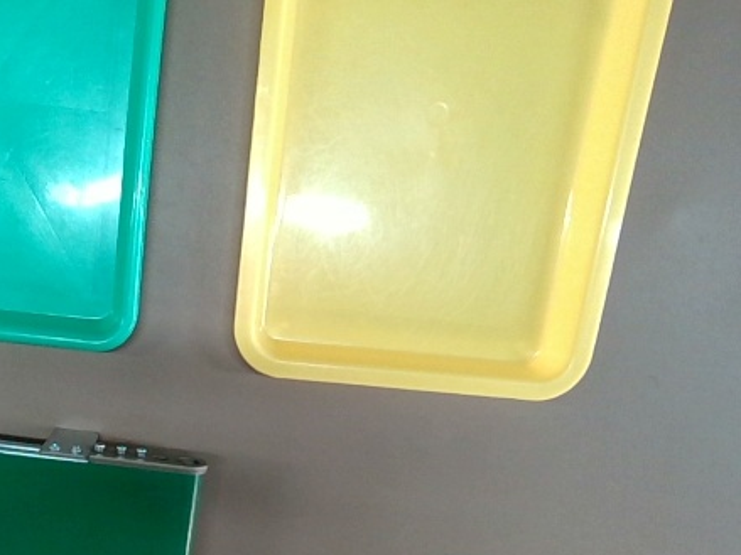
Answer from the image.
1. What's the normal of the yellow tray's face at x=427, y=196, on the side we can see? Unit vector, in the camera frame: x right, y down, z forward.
(0.24, 0.03, -0.97)
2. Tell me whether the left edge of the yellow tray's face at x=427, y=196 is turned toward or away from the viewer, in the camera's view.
toward
